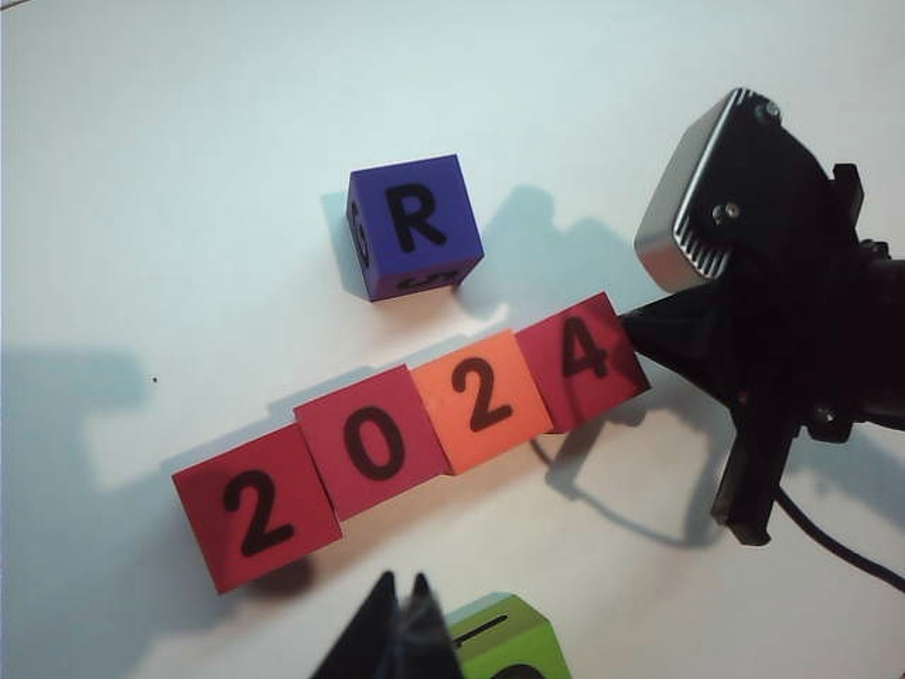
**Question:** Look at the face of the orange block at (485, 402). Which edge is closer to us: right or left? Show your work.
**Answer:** Normal (right, down, forward): (0.21, -0.16, -0.96)
Result: Left

